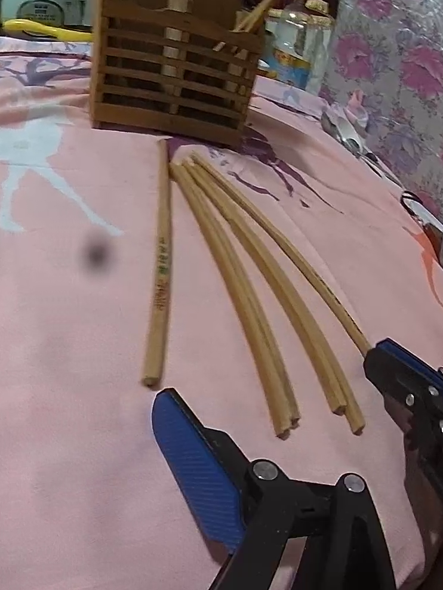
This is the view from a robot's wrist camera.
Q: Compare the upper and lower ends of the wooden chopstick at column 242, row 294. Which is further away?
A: upper
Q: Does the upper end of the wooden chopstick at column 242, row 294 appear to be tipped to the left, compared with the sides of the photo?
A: yes
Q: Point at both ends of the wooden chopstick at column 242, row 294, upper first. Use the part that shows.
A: column 173, row 163 and column 289, row 434
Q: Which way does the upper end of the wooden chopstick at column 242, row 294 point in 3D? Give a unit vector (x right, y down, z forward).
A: [-0.31, -0.73, 0.61]
